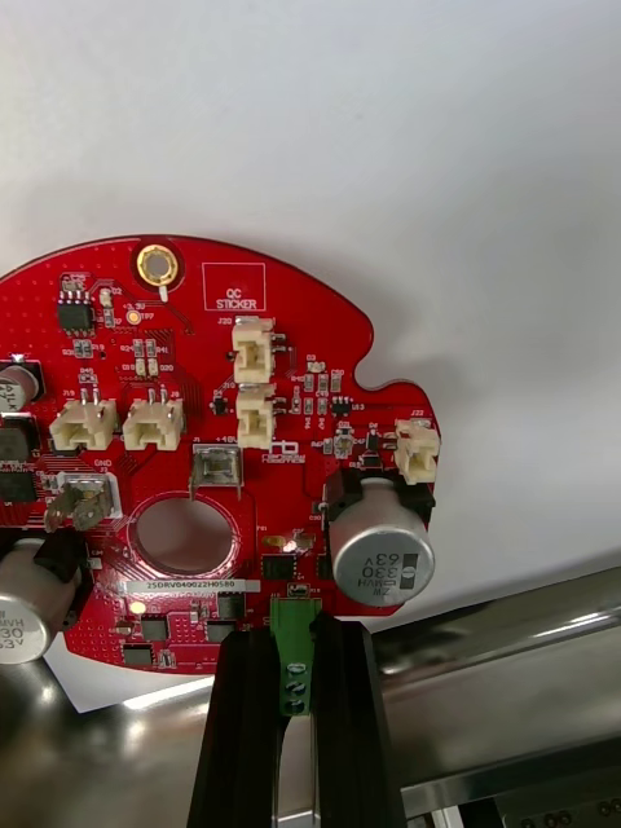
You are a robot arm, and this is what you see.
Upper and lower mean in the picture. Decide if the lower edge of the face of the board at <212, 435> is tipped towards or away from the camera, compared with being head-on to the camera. Away from the camera
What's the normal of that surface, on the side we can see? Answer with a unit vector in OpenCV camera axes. (0.06, 0.39, -0.92)
